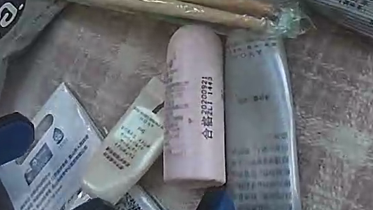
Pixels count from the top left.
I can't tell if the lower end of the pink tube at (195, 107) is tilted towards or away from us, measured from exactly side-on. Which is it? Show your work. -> Ends: lower (195, 189); upper (197, 25)
Axis, upper to lower (right, down, forward): x=-0.02, y=0.95, z=-0.30
Result: towards
